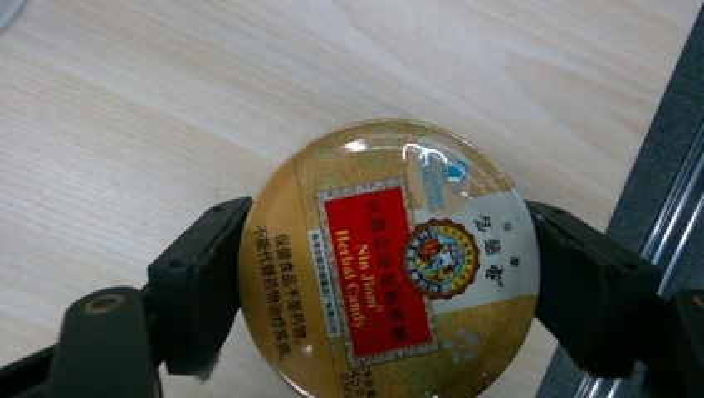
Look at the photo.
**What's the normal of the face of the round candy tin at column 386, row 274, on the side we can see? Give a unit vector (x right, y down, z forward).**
x=0.05, y=-0.06, z=-1.00

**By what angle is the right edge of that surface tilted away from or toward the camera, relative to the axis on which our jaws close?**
Away from the camera by 2°

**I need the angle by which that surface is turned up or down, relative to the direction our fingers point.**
Up by 22°

